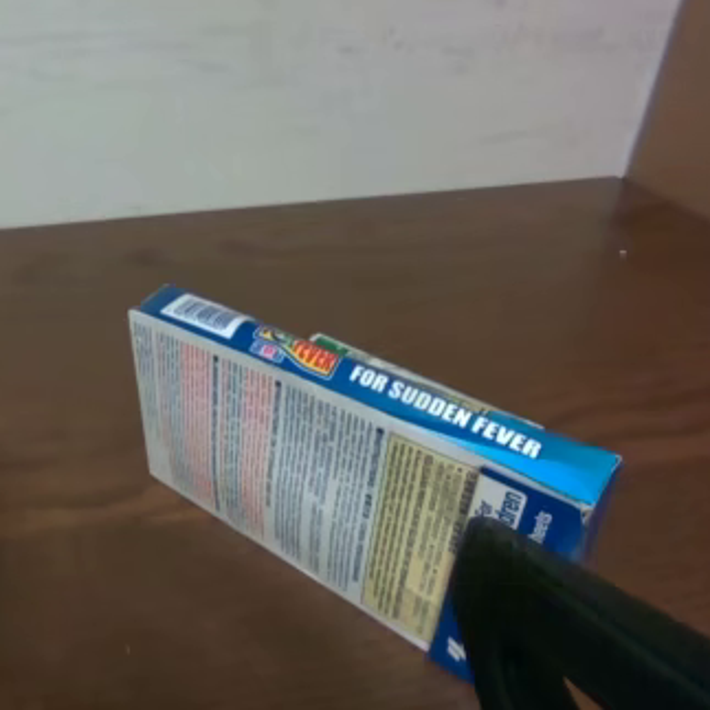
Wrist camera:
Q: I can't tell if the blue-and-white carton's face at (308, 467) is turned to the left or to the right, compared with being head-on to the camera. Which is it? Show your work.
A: Normal (right, down, forward): (-0.50, 0.49, -0.71)
Result: to the left
